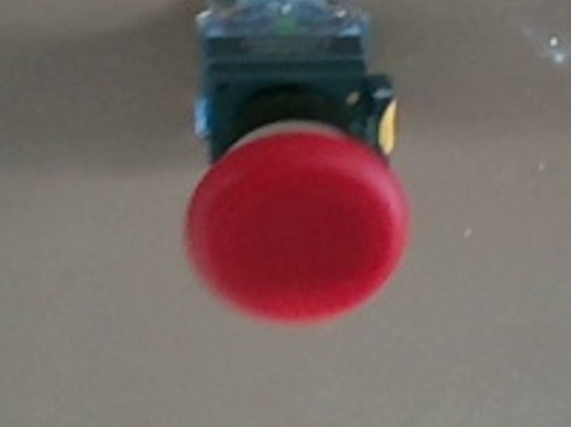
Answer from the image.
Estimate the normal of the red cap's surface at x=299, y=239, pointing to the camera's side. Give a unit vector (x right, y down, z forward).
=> (0.06, 0.51, -0.86)
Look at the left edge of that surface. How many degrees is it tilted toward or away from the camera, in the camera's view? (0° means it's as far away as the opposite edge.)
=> Toward by 5°.
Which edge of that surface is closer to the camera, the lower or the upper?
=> Upper.
